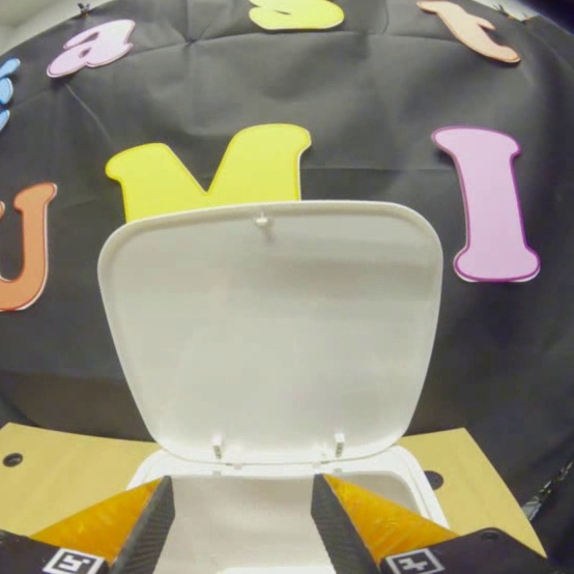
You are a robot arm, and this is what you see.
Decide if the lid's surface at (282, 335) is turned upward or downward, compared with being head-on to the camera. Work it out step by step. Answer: Normal (right, down, forward): [0.05, 0.27, -0.96]
Result: down
